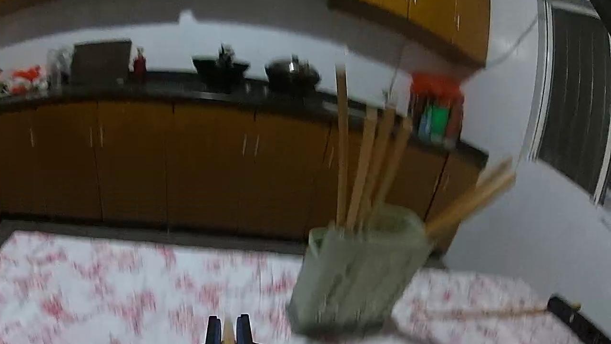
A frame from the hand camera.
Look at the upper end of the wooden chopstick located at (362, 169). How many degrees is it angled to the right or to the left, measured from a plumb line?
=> 5° left
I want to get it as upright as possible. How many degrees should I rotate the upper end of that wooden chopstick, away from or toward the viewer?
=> turn it 28° away from the viewer
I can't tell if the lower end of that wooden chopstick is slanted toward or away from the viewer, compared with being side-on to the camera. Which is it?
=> away
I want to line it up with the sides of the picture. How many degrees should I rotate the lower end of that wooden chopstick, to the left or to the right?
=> turn it 11° right
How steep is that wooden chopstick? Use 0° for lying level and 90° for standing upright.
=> 61°
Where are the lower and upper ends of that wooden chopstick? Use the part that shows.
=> (349, 230) and (372, 107)
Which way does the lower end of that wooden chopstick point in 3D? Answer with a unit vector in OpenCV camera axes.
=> (-0.02, 0.74, 0.68)
